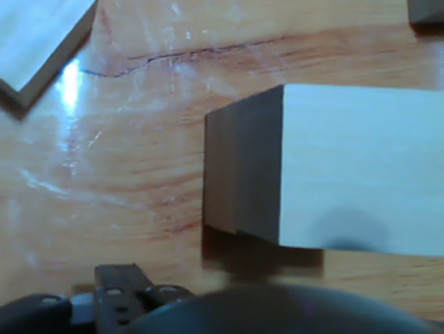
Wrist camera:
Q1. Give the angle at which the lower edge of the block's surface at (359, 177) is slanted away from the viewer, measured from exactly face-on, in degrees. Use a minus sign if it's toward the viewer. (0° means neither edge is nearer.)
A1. -1

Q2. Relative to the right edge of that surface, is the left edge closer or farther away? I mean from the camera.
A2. Closer

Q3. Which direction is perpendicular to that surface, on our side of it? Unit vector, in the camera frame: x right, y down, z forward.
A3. [0.26, -0.02, -0.97]

